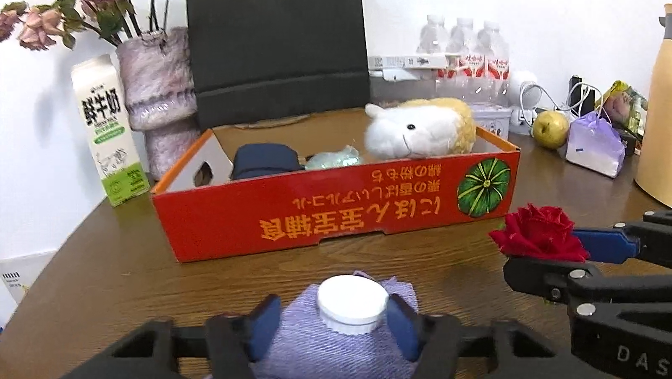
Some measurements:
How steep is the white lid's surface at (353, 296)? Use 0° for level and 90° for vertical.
12 deg
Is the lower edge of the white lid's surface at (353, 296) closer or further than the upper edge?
closer
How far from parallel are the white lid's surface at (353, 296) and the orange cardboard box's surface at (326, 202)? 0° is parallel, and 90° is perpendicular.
90 deg
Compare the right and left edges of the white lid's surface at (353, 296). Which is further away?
right
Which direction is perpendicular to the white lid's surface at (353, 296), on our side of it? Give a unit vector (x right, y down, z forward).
[0.12, -0.89, -0.44]
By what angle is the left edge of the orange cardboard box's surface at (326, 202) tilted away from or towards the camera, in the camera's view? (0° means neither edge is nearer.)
towards by 8 deg
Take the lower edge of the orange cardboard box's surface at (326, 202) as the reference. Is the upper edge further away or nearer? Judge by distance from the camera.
nearer
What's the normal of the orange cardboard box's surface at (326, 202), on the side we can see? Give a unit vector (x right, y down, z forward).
[0.14, 0.46, -0.88]
